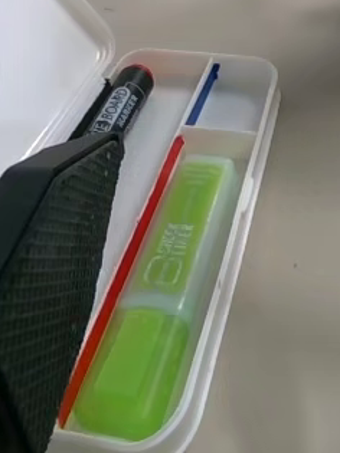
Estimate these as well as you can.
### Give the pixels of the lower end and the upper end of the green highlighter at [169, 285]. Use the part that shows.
[114, 438] and [215, 154]

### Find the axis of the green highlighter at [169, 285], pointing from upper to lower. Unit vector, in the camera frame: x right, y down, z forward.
[-0.28, 0.75, -0.60]

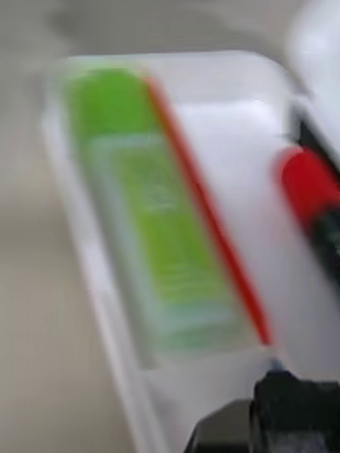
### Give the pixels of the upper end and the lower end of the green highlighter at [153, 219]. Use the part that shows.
[95, 69] and [206, 355]

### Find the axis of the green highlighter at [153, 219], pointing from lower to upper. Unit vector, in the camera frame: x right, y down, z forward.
[-0.27, -0.68, 0.68]

